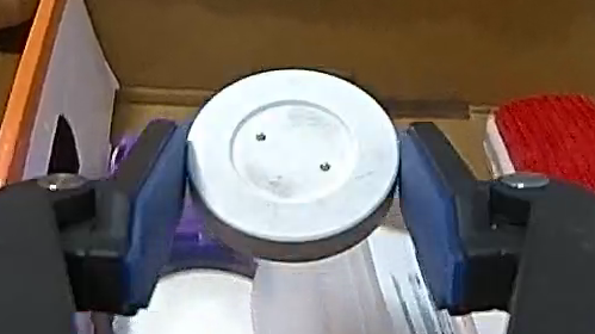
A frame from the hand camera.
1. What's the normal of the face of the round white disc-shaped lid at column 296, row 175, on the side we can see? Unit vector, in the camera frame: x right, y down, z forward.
x=0.00, y=-0.61, z=-0.80
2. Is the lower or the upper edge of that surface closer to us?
the lower edge
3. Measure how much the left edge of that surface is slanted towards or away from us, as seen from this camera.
0°
